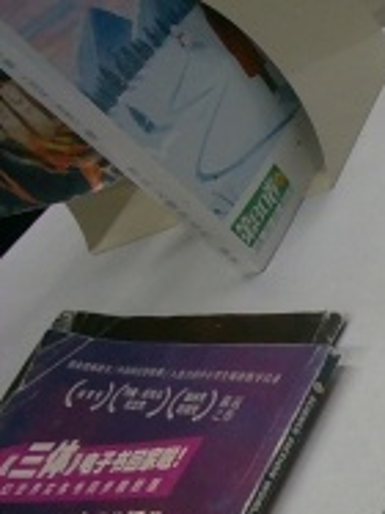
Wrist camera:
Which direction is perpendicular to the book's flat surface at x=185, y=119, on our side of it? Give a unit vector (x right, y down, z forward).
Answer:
[0.58, -0.08, -0.81]
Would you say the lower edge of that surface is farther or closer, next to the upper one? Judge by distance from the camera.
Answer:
Closer.
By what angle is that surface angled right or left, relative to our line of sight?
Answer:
Right by 37 degrees.
